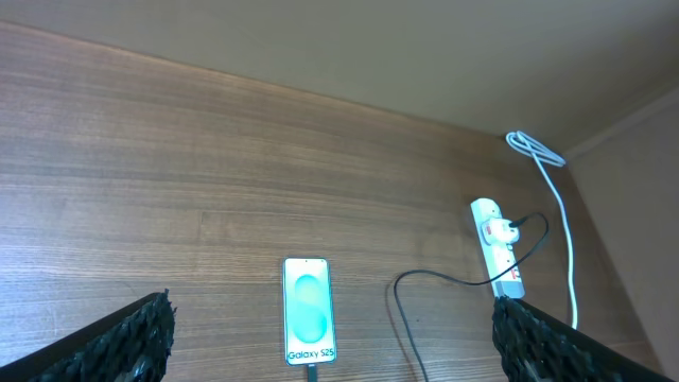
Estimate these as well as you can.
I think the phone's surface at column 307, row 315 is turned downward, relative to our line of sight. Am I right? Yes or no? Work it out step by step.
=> Normal (right, down, forward): (0.35, -0.45, -0.82)
Result: no
